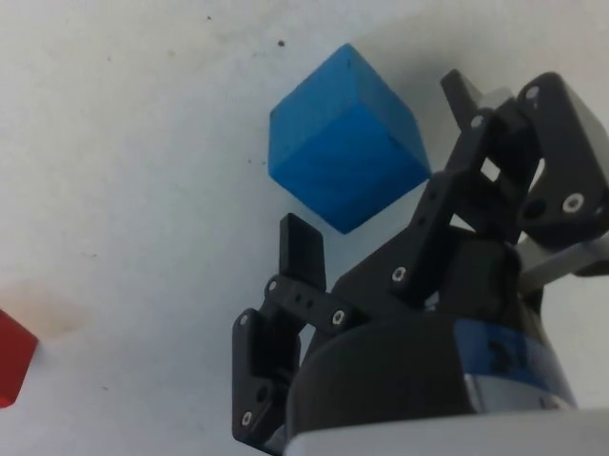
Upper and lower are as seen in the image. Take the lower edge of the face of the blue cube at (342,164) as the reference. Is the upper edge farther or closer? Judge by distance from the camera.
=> Closer.
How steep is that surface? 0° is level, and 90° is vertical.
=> 3 deg.
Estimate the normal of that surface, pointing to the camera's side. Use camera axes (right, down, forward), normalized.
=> [-0.02, 0.68, -0.73]
